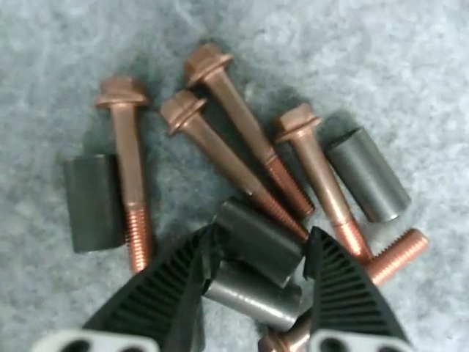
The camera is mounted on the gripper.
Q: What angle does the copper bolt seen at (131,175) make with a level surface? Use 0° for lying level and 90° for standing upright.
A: 0 degrees.
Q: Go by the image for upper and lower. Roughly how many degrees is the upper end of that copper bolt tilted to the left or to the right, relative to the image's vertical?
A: 6 degrees to the left.
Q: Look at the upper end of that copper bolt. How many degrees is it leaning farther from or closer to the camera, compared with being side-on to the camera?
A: 2 degrees closer to the camera.
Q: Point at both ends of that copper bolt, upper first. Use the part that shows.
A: (120,76) and (141,271)
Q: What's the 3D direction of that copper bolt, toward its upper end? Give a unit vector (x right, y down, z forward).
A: (-0.09, -0.99, -0.06)
